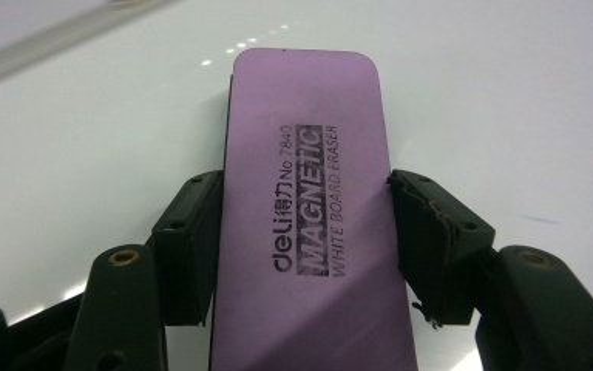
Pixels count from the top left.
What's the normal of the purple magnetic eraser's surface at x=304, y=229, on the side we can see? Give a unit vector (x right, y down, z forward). (0.09, -0.37, -0.92)
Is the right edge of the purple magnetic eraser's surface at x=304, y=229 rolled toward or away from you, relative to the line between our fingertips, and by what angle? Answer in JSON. {"direction": "away", "degrees": 2}
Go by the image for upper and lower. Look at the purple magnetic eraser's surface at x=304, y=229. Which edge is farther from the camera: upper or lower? Upper
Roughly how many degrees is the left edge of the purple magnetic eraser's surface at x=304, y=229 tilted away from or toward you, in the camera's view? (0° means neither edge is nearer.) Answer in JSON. {"direction": "toward", "degrees": 7}
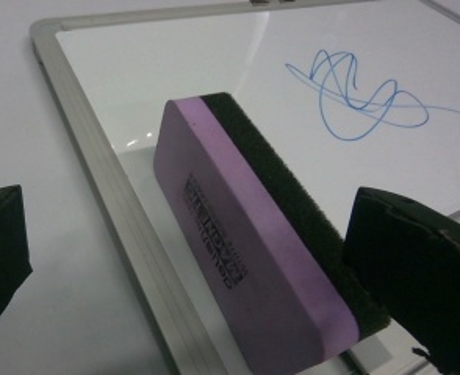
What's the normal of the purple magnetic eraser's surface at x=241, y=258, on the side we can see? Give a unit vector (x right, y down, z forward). (-0.81, 0.20, -0.55)
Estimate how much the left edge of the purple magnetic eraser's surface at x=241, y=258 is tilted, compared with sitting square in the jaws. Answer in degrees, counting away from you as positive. 66
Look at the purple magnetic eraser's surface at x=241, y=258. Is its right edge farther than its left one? Nope
